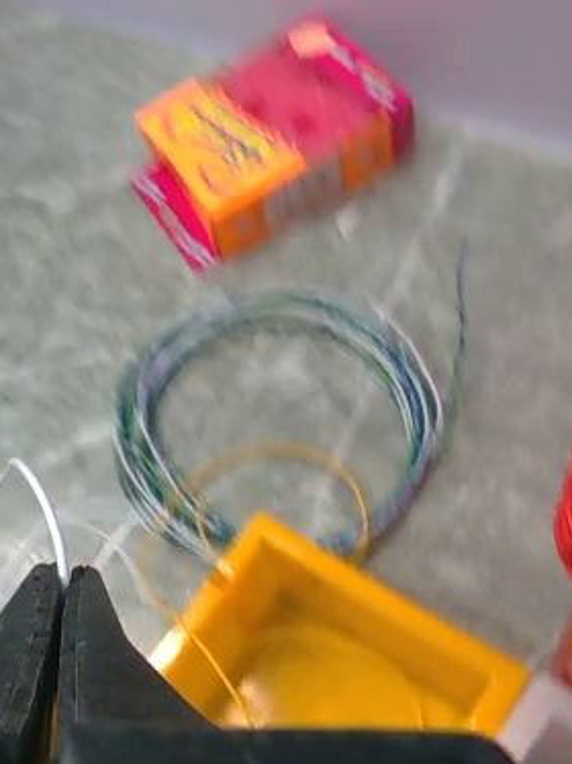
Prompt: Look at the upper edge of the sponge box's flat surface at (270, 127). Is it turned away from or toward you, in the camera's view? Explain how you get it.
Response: Normal (right, down, forward): [-0.07, -0.51, -0.86]
Result: away from me

